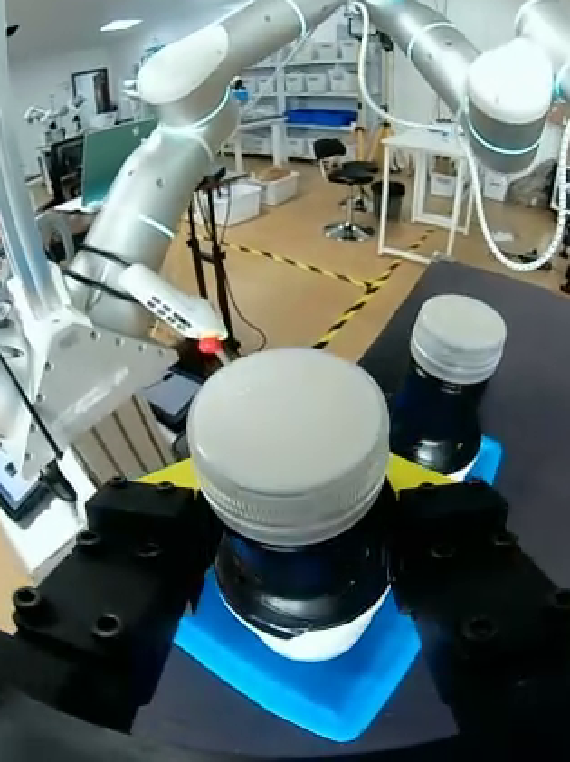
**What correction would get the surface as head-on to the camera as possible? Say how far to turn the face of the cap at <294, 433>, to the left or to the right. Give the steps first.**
Normal (right, down, forward): (-0.09, -0.59, -0.80)
Result: turn it right by 5°

